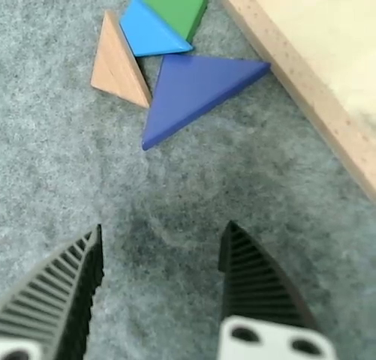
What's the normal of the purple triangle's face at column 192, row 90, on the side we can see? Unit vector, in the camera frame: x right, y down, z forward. x=-0.13, y=-0.28, z=-0.95
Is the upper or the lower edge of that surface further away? the upper edge
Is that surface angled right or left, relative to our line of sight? left
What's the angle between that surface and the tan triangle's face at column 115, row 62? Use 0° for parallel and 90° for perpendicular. 9°
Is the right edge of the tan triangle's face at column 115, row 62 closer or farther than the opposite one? closer
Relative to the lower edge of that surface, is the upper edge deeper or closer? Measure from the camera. deeper
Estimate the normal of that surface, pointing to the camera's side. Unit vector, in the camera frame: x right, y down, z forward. x=-0.17, y=-0.14, z=-0.97
